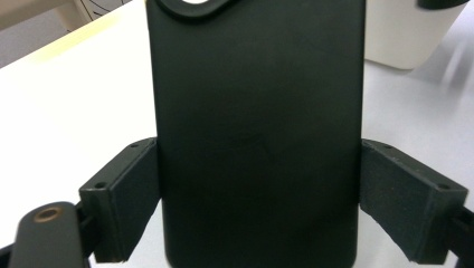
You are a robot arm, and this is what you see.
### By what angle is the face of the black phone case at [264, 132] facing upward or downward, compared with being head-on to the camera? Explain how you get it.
Normal (right, down, forward): [-0.02, 0.05, -1.00]
Result: Down by 2°

